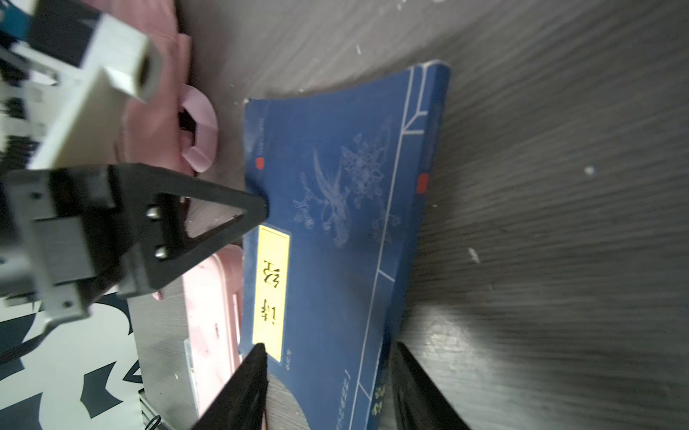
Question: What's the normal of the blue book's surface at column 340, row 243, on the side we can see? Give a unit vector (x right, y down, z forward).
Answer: (-0.64, 0.04, -0.76)

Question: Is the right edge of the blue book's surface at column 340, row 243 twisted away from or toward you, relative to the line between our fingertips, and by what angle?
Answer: 44 deg toward

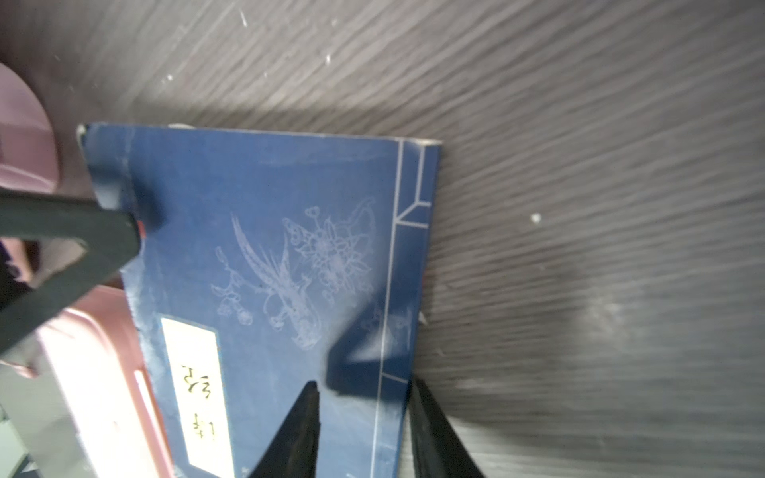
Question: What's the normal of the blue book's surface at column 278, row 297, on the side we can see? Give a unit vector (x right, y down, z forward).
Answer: (-0.22, 0.27, -0.94)

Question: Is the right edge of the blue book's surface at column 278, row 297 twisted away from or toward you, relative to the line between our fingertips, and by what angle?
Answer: 16 deg toward

